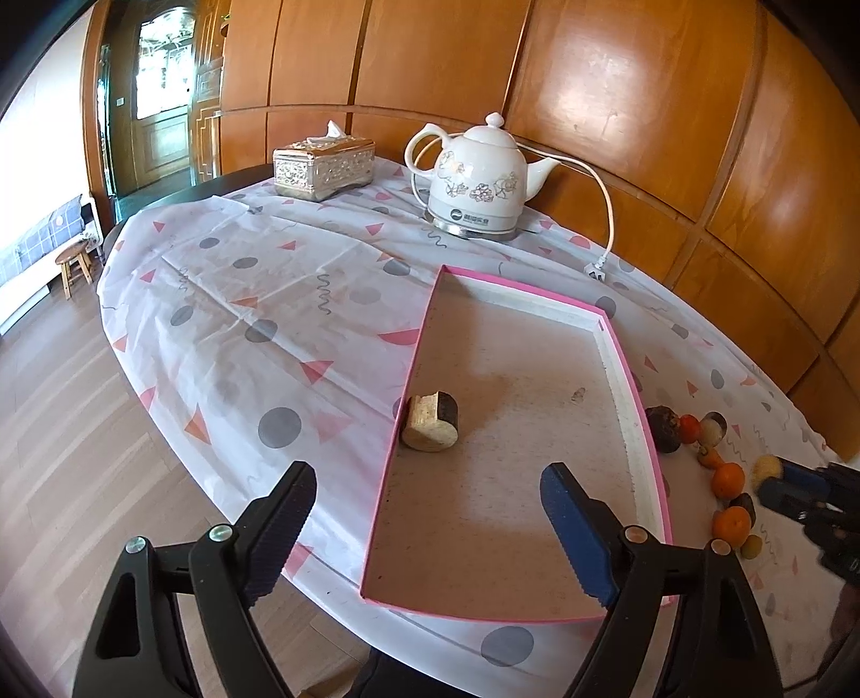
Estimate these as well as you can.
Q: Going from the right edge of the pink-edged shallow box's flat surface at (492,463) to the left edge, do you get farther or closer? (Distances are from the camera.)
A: Closer.
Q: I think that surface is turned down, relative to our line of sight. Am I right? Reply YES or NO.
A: NO
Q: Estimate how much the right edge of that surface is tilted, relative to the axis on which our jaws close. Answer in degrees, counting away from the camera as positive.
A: 9
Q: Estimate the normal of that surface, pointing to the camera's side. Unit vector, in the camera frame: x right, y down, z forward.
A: x=0.17, y=-0.72, z=-0.67
